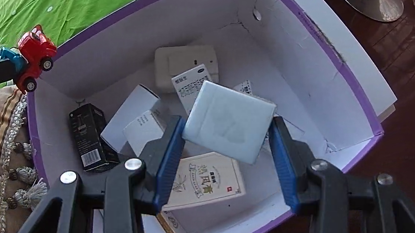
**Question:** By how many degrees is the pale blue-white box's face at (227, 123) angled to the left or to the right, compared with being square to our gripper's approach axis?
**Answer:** 6 deg left

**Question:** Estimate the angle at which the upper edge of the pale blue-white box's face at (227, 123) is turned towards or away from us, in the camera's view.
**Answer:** 7 deg away

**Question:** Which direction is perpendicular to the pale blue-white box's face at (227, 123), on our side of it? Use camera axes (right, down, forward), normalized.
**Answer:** (-0.16, -0.14, -0.98)

